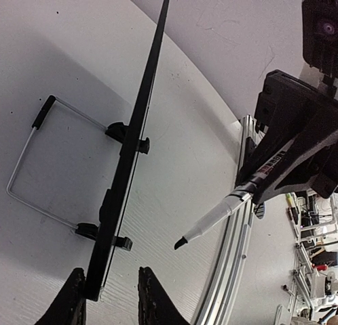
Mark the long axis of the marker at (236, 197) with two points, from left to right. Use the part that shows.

(174, 248) and (293, 141)

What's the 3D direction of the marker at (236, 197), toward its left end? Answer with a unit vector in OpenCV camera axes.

x=-0.78, y=0.52, z=-0.35

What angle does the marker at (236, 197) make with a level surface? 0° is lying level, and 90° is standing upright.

29 degrees

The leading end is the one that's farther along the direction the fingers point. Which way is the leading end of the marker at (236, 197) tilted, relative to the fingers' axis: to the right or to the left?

to the right

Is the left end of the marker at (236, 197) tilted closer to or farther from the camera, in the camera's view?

closer to the camera

